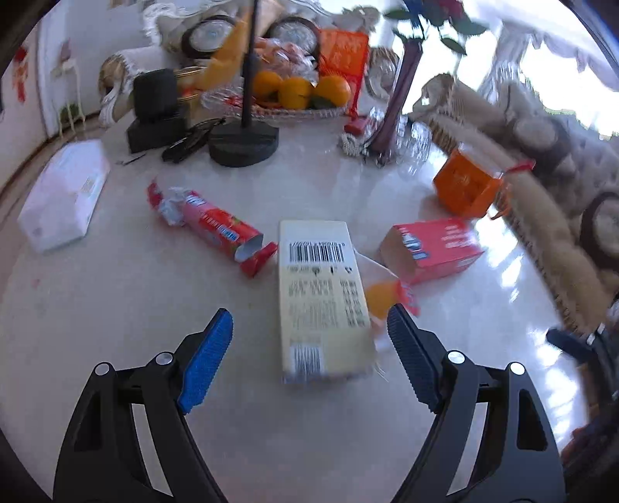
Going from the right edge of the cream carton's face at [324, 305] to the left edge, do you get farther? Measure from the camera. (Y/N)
N
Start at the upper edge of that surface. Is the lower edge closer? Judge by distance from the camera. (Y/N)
Y
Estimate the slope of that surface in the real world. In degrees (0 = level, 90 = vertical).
1°
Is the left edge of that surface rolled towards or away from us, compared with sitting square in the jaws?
towards
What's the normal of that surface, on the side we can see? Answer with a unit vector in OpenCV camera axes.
(0.16, -0.64, -0.75)
